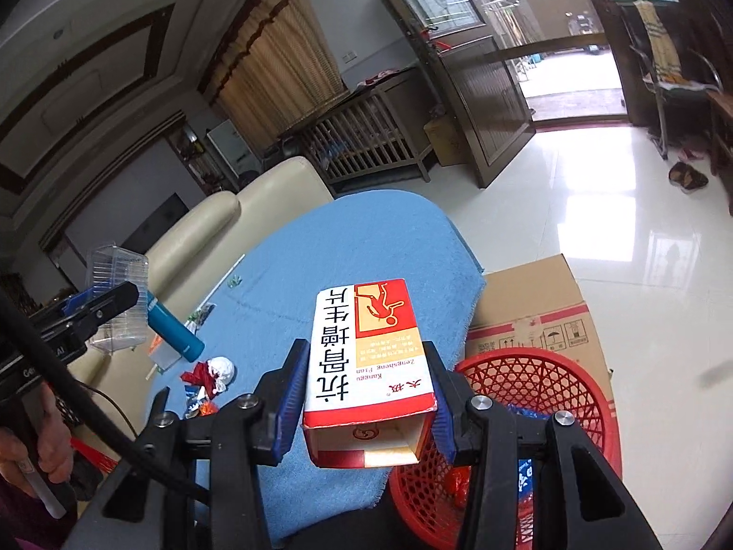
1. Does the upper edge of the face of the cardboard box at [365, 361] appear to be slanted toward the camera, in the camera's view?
No.
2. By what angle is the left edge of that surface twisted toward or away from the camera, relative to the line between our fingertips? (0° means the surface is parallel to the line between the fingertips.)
8° away from the camera.
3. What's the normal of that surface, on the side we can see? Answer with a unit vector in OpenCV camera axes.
(-0.13, -0.83, -0.55)
